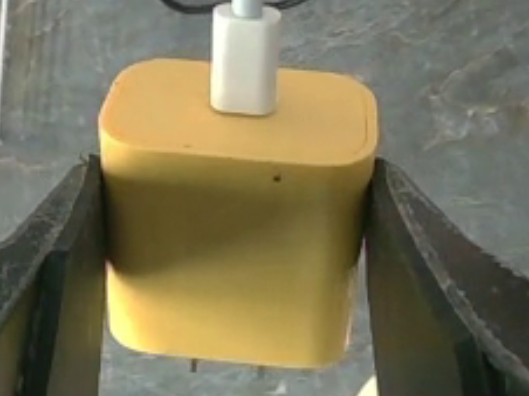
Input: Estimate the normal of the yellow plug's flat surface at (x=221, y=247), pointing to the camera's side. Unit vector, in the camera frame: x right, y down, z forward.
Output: x=-0.08, y=0.60, z=-0.80
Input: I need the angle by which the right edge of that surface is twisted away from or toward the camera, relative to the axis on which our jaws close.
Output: toward by 5°
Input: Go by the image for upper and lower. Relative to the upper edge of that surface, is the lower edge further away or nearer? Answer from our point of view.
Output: further away
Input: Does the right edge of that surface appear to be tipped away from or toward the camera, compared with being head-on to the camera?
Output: toward
